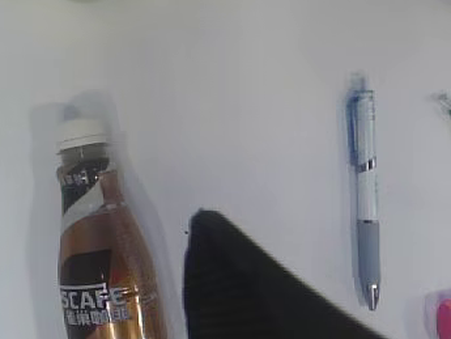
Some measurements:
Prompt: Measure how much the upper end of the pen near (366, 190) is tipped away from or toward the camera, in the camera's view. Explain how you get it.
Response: Ends: upper (361, 77); lower (370, 309)
Axis, lower to upper (right, down, forward): x=0.01, y=-1.00, z=0.01
Result: 1° toward the camera

